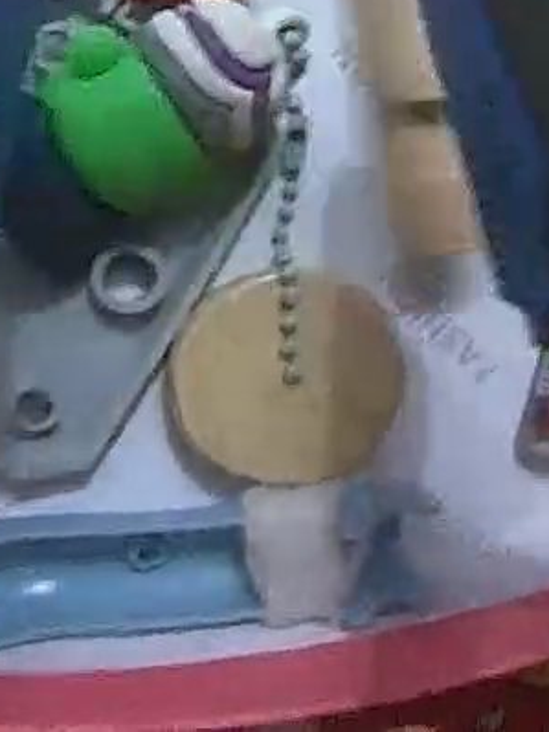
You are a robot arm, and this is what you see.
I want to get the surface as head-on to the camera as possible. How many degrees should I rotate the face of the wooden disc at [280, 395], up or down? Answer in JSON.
{"turn": "up", "degrees": 4}
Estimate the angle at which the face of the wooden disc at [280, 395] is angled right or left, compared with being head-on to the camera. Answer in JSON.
{"direction": "right", "degrees": 8}
